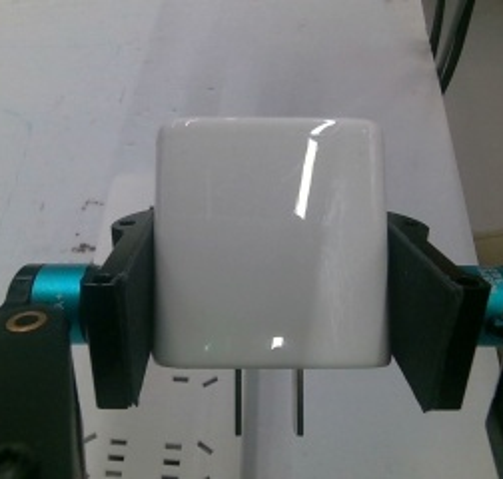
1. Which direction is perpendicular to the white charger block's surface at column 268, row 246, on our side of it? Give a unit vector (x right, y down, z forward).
x=0.02, y=-0.03, z=-1.00
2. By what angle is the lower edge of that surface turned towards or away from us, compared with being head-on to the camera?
Towards us by 1°
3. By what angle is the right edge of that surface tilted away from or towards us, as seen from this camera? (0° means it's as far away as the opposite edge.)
Away from us by 4°
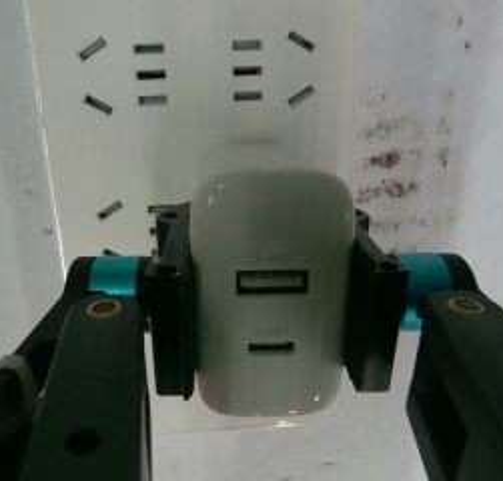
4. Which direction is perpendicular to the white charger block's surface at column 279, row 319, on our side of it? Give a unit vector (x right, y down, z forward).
x=0.11, y=0.23, z=-0.97
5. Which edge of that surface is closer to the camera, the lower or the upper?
The upper edge
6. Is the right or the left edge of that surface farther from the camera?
The right edge
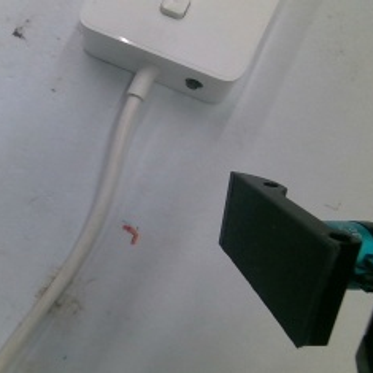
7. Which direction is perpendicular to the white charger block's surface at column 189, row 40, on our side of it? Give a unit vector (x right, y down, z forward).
x=0.18, y=-0.12, z=-0.98
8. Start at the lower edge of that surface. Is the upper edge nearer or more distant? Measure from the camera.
More distant
